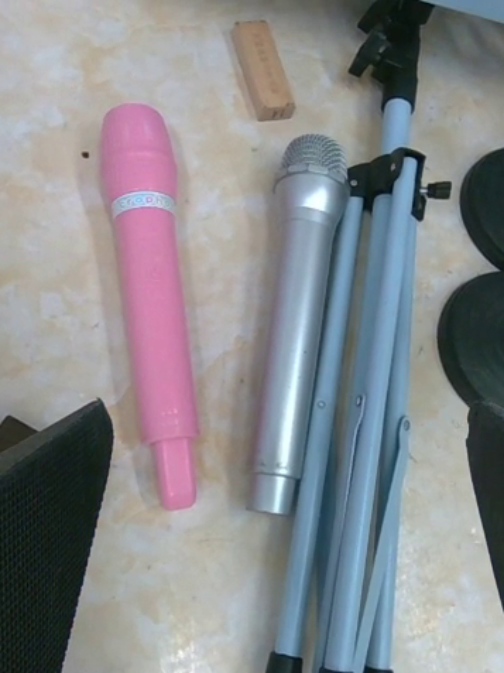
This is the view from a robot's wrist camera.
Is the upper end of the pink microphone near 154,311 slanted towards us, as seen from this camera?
nope
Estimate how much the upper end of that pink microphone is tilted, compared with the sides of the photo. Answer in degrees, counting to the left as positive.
7
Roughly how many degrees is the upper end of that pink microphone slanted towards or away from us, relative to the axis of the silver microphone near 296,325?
0°
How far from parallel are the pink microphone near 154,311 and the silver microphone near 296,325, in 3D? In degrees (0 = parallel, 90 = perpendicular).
17°
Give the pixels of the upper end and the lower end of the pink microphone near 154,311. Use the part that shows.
127,104 and 180,509
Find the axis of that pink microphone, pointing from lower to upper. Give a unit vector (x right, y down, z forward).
x=-0.16, y=-0.97, z=0.21
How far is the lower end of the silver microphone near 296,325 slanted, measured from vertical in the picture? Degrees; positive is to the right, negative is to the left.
-7
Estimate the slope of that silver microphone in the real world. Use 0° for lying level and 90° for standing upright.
5°
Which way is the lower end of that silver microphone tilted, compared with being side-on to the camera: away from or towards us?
towards
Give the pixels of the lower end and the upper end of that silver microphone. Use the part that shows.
272,513 and 320,134
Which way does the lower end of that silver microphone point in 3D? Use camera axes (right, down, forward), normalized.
x=-0.14, y=0.95, z=-0.26
